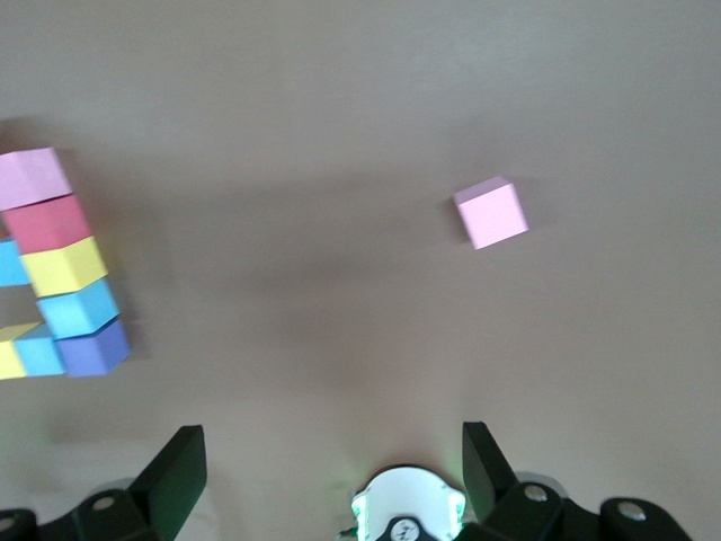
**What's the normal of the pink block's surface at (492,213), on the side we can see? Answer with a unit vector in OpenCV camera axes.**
[-0.11, 0.41, -0.91]

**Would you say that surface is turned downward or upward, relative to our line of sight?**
Down.

